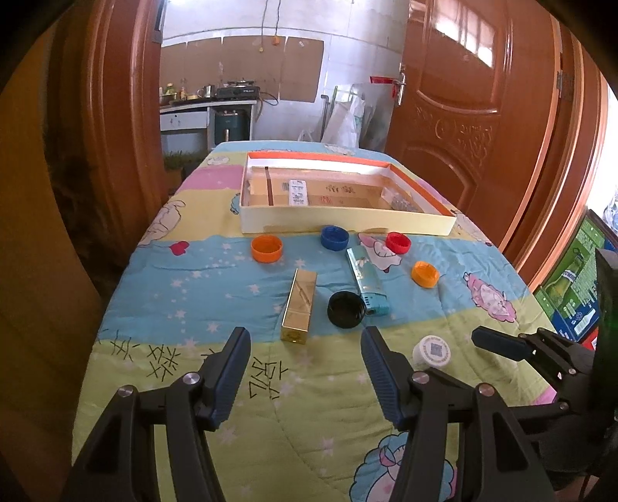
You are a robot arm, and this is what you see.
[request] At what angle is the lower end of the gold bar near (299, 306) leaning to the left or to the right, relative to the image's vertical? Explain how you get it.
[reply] Ends: lower (291, 343); upper (307, 270)
Result: To the left by 13°
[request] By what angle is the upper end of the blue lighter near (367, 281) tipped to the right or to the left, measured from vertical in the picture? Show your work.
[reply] Ends: upper (354, 245); lower (380, 317)
Result: To the left by 20°
